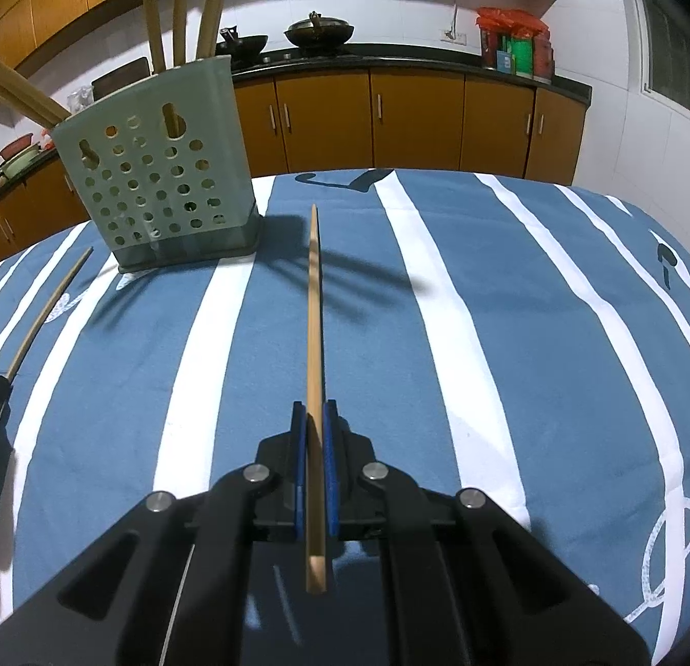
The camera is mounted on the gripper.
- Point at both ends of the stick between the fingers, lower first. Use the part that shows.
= [317, 594] and [313, 204]
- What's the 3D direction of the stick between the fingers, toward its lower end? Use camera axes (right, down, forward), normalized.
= [0.07, 0.70, -0.71]
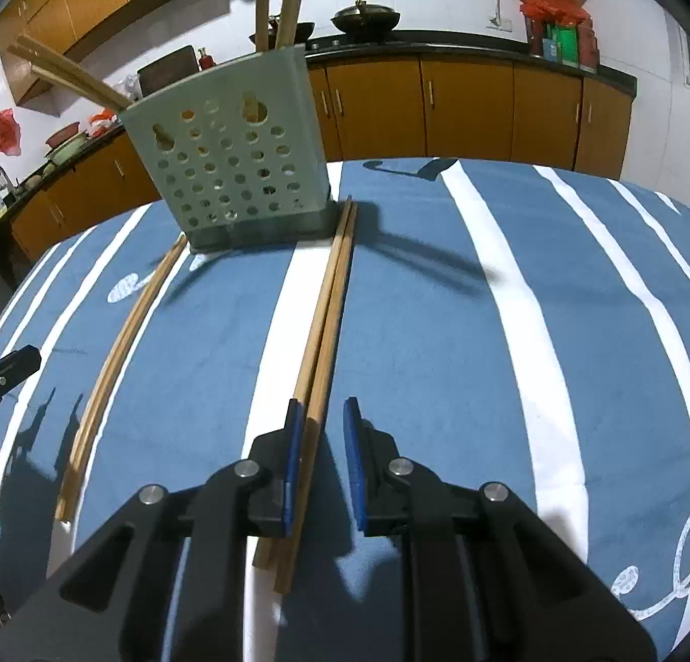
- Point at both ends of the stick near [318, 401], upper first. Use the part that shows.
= [353, 204] and [282, 593]
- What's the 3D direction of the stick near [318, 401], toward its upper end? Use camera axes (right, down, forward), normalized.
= [0.12, -0.79, 0.60]
